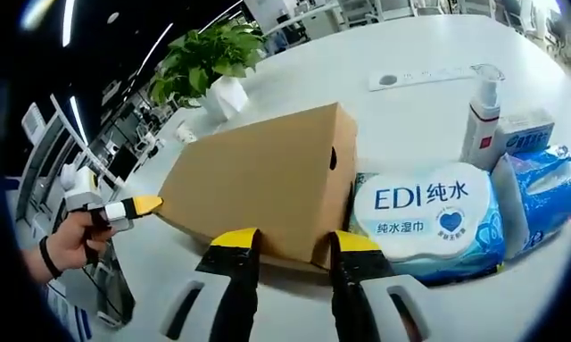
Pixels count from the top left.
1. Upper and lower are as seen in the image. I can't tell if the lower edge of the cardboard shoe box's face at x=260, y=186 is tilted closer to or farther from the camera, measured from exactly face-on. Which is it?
closer to the camera
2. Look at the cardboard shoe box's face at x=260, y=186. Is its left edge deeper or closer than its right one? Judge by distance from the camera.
deeper
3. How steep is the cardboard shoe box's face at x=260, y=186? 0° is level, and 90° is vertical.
7 degrees
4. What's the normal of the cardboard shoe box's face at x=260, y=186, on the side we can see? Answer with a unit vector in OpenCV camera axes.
(-0.48, -0.49, -0.73)
